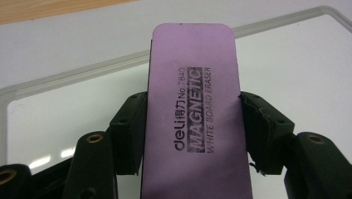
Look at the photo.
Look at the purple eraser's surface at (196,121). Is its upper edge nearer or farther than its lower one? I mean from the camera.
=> farther
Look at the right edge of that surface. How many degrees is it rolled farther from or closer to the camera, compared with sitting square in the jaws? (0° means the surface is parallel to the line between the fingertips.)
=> 1° farther from the camera
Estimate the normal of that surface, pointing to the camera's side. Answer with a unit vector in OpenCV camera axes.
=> (0.01, -0.33, -0.94)
